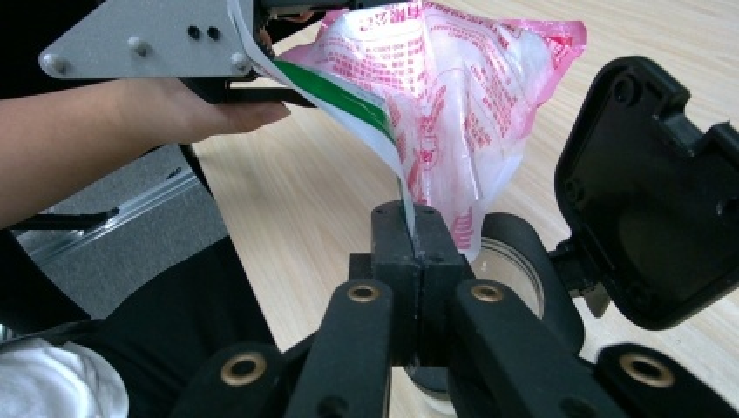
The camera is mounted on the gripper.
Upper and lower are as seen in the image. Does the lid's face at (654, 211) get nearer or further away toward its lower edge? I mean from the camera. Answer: Further away.
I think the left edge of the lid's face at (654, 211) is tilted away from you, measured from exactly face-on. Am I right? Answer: Yes.
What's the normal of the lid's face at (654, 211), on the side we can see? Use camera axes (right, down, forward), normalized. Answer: [-0.98, 0.17, 0.00]
